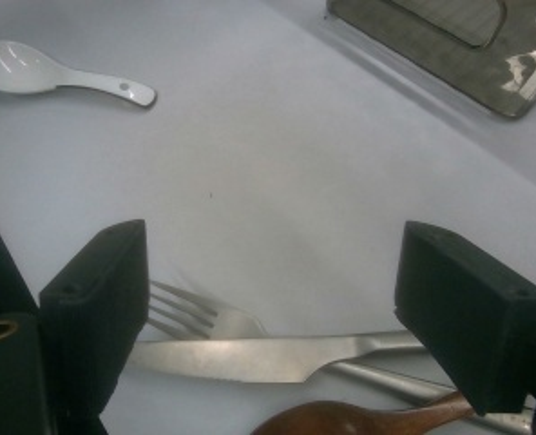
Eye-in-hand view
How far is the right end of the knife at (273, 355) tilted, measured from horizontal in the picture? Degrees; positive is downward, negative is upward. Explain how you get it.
Ends: right (423, 342); left (129, 367)
Result: -5

